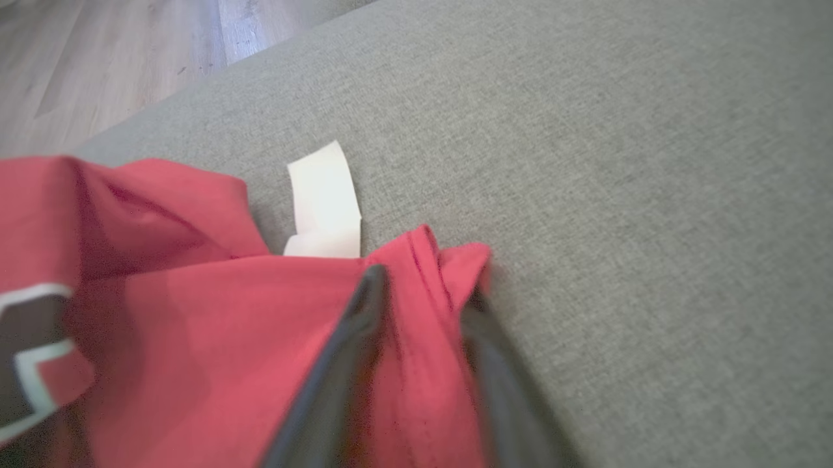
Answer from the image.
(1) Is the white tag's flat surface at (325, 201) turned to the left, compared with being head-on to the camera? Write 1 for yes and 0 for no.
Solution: 1
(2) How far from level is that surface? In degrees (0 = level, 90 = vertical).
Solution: 4°.
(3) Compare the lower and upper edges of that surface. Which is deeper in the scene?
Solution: Upper.
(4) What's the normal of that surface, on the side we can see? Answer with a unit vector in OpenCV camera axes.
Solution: [-0.21, -0.52, -0.83]
